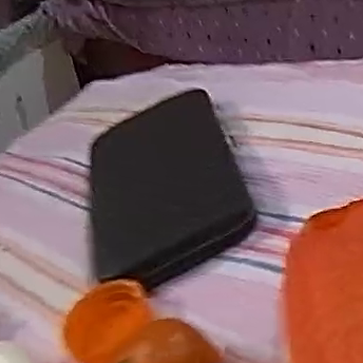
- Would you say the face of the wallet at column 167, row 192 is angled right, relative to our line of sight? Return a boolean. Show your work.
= Normal (right, down, forward): x=-0.41, y=-0.77, z=-0.49
Result: False
